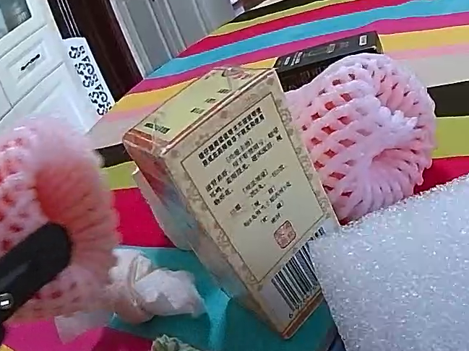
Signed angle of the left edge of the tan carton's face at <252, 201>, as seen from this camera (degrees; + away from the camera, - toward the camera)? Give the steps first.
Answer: Normal (right, down, forward): (0.47, 0.21, -0.86)
Result: -31
